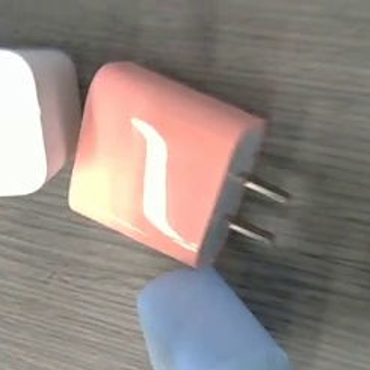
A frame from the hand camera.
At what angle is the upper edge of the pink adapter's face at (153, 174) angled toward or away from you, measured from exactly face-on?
13 deg toward
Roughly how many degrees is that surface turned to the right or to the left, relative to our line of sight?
25 deg left
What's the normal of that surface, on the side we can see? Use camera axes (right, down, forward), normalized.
(-0.37, 0.22, -0.90)
